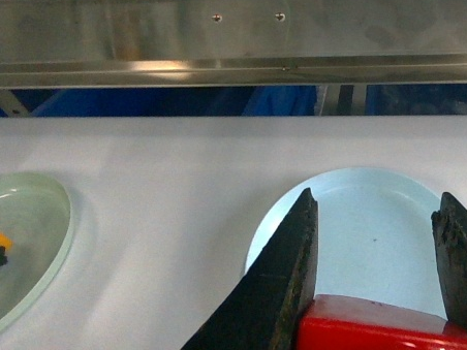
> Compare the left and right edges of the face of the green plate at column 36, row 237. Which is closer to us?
the right edge
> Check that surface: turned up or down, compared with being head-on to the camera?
up
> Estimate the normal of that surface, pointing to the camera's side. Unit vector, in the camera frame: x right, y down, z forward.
x=-0.27, y=-0.57, z=-0.78
